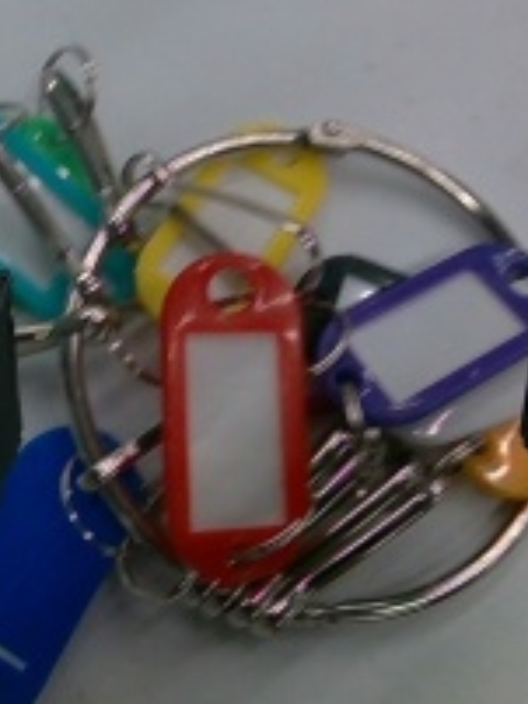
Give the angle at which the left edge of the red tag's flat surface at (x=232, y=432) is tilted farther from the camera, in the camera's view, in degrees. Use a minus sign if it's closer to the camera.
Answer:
-12
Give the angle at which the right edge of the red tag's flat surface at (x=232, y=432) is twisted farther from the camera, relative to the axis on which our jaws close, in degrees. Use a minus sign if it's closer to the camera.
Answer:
10
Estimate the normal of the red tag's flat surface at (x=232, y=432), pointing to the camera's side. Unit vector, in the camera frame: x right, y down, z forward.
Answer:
x=0.25, y=-0.05, z=-0.97
